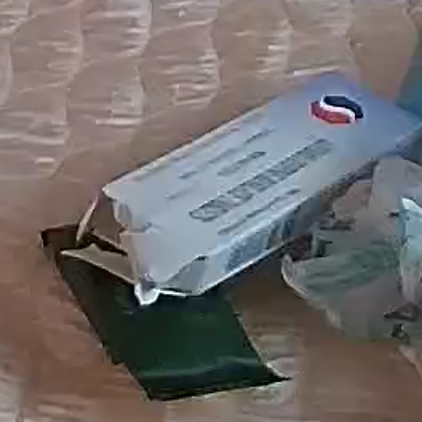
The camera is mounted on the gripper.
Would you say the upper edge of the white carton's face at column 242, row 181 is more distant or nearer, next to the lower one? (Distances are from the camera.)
more distant
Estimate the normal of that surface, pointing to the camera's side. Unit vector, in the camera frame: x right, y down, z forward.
(0.05, -0.77, -0.64)
